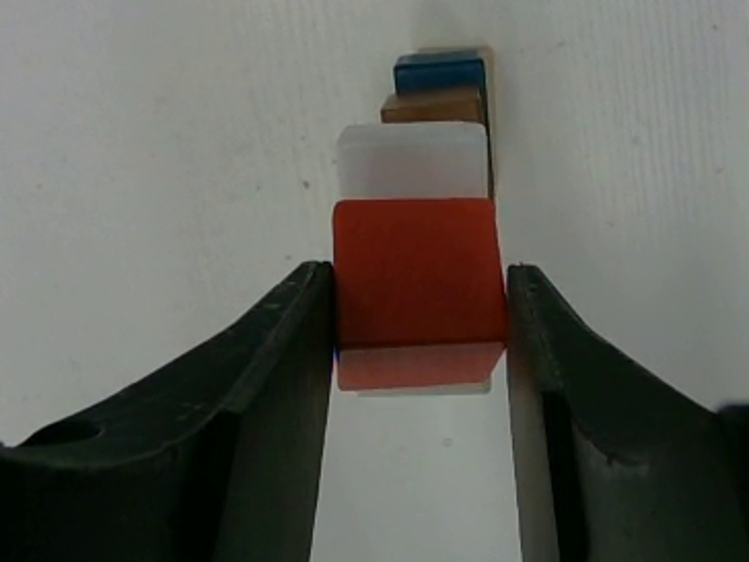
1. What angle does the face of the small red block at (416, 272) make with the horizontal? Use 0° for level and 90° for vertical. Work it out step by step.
Normal (right, down, forward): [-0.02, -0.26, -0.97]
Up: [-0.10, 0.37, -0.92]
Result: 37°
